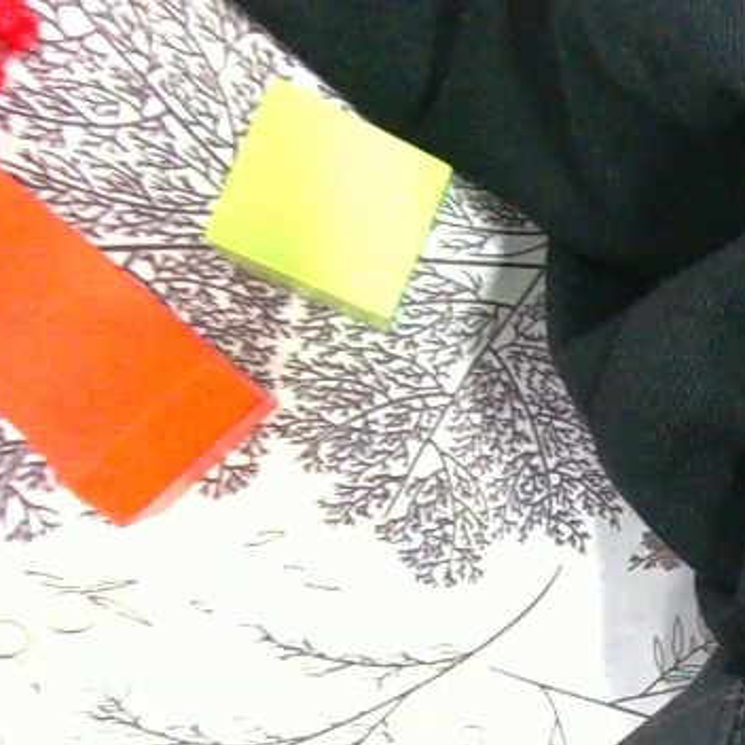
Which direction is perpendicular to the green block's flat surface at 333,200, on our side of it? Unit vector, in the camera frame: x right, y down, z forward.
(-0.05, -0.01, -1.00)
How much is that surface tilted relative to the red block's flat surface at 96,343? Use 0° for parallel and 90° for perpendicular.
13°
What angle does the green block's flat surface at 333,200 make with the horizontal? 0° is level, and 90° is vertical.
4°
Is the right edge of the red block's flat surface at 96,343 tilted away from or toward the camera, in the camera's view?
toward
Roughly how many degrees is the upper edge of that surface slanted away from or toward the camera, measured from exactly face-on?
14° away
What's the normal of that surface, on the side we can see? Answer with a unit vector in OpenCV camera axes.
(-0.13, -0.22, -0.97)
